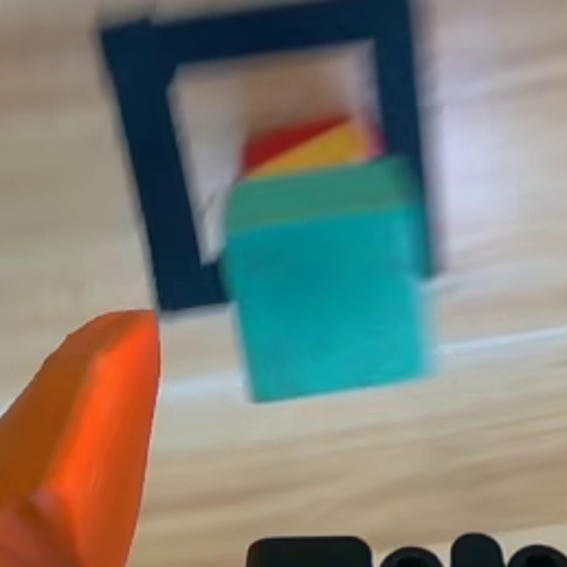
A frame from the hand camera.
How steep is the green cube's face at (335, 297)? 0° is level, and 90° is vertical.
1°

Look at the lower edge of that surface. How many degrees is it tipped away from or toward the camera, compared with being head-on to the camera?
23° away

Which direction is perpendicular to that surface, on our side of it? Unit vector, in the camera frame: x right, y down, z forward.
x=-0.02, y=0.37, z=-0.93

